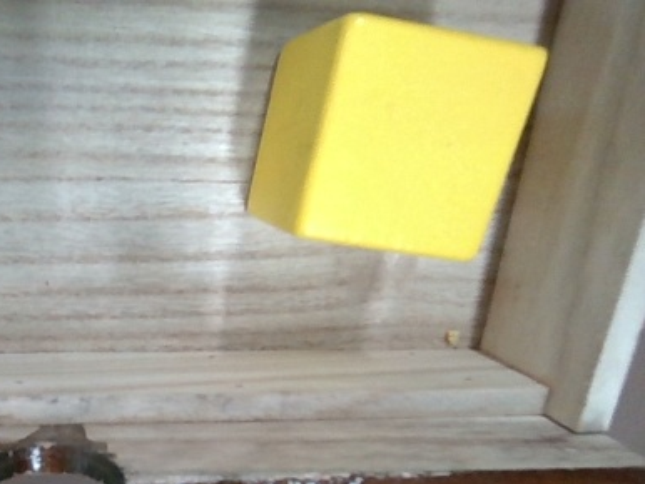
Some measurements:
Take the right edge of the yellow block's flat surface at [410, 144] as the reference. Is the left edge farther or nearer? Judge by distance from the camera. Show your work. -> Normal (right, down, forward): (0.33, 0.12, -0.94)
Result: nearer
